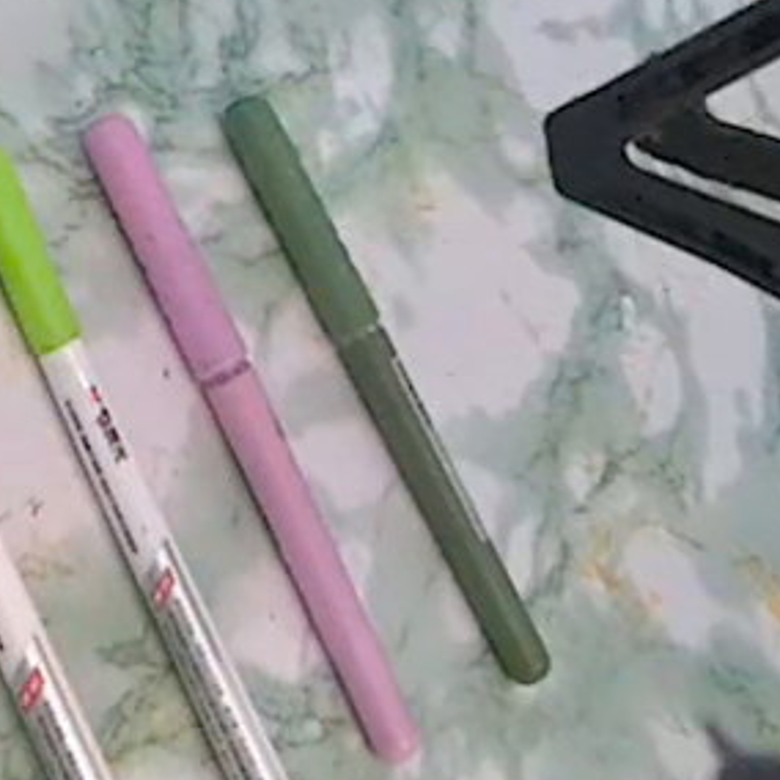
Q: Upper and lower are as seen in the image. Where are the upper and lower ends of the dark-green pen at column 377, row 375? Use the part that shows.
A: column 238, row 99 and column 534, row 683
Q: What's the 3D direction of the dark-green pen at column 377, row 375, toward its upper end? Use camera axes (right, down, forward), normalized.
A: (-0.45, -0.88, -0.14)
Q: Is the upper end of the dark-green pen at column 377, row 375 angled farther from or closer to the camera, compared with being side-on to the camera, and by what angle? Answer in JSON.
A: {"direction": "closer", "degrees": 8}
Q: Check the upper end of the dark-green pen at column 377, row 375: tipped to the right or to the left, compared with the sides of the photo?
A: left
